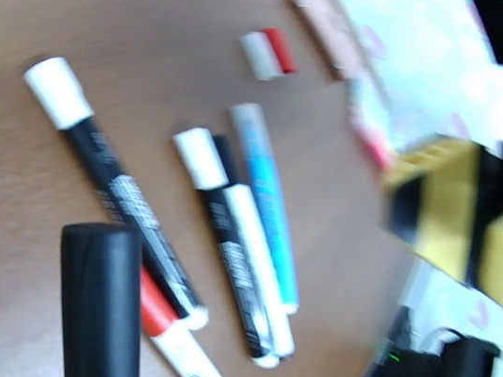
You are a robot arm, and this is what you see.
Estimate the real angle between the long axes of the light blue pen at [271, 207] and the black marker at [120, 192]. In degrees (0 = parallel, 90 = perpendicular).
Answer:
23 deg
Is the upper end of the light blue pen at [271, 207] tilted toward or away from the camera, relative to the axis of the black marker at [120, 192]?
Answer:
away
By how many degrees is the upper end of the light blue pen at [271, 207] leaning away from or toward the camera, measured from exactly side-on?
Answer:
away by 1 deg
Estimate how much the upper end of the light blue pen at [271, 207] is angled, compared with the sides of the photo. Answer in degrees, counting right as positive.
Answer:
-13
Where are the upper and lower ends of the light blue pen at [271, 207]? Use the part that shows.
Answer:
[244, 104] and [290, 313]
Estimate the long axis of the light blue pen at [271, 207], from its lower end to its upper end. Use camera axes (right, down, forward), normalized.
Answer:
x=-0.22, y=-0.97, z=0.07
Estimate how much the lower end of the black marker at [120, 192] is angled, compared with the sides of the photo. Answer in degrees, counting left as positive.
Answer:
-31
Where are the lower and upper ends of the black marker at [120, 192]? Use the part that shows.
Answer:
[199, 328] and [37, 63]
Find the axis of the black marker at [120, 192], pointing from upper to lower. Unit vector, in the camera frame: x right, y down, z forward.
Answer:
x=0.42, y=0.87, z=0.24
